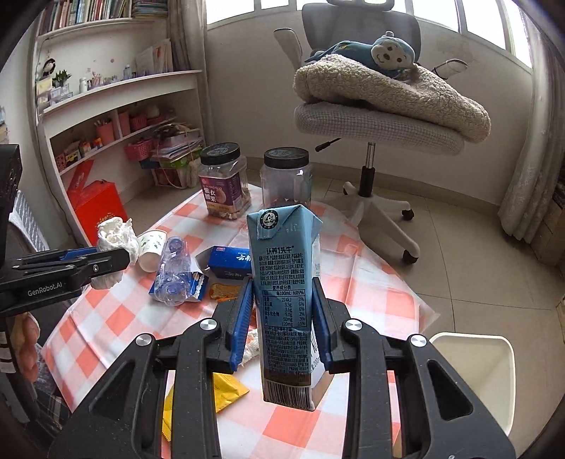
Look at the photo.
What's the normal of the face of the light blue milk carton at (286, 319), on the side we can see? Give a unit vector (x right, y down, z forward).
[-0.29, -0.18, -0.94]
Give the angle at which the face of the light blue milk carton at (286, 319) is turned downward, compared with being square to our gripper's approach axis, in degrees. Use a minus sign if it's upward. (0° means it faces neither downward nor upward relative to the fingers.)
-25
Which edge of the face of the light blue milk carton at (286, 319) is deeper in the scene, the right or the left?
Left
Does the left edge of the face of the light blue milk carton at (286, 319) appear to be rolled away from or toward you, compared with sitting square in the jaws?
Away
